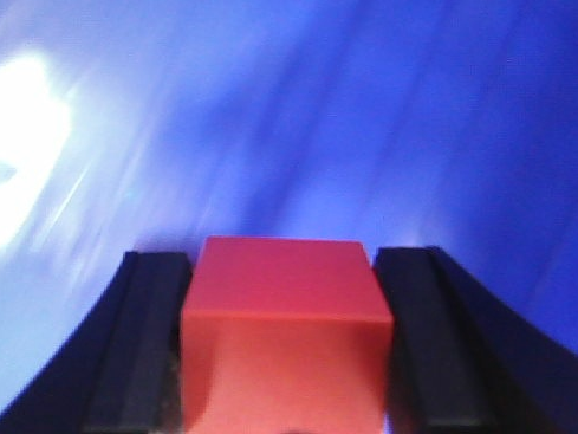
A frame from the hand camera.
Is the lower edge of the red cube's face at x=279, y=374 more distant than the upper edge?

Yes.

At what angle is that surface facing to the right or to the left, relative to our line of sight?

6 deg right.

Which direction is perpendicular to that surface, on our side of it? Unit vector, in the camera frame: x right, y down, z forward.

[0.10, 0.36, -0.93]

